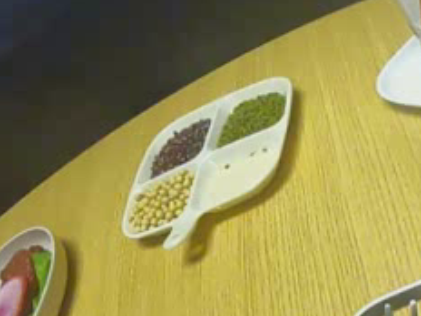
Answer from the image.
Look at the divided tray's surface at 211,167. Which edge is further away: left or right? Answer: left
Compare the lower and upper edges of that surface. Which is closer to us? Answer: lower
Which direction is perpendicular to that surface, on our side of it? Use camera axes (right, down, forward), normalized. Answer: (-0.57, -0.67, -0.47)
